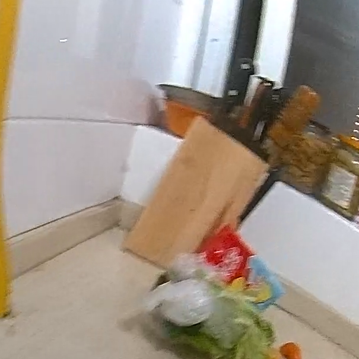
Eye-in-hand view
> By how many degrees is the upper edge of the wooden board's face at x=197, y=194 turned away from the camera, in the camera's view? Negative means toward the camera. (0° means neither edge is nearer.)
-7
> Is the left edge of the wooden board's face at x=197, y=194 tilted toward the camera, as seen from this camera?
nope
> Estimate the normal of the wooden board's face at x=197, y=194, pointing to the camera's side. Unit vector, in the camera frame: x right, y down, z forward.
(-0.19, 0.09, -0.98)
